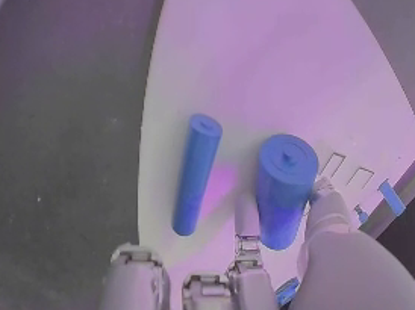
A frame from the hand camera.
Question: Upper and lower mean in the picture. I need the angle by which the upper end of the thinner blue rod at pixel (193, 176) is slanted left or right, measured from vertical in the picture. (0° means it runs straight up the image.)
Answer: 12° right.

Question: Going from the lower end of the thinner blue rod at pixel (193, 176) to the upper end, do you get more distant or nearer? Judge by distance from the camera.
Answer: Nearer.

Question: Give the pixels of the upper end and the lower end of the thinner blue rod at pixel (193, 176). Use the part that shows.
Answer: (208, 117) and (182, 235)

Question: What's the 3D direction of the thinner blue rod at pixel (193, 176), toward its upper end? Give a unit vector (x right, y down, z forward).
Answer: [0.26, -0.83, -0.49]

